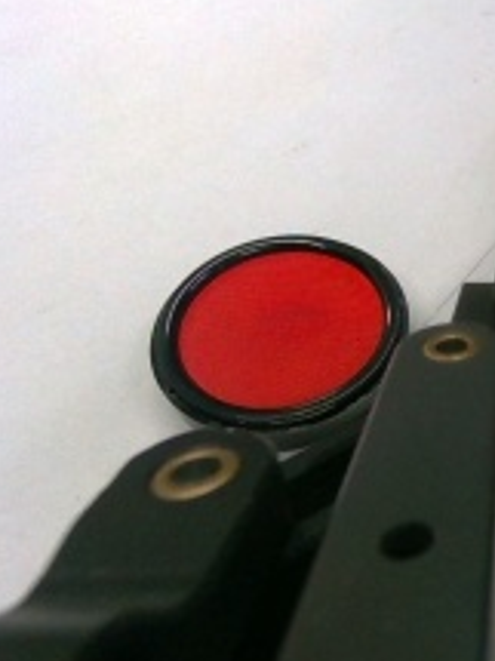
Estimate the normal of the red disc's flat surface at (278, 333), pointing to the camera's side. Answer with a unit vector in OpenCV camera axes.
x=-0.23, y=-0.57, z=-0.79

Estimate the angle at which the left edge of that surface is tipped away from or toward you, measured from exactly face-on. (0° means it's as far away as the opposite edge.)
away by 14 deg

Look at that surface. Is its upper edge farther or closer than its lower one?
farther

